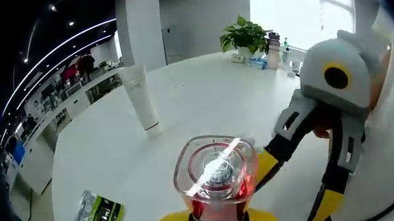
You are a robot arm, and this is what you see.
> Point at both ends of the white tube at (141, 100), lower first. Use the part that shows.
(155, 135) and (130, 64)
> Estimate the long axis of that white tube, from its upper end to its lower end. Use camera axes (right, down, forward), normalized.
(0.16, 0.86, 0.48)
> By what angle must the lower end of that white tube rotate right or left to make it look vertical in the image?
turn it left by 20 degrees
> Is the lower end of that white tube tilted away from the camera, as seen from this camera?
yes
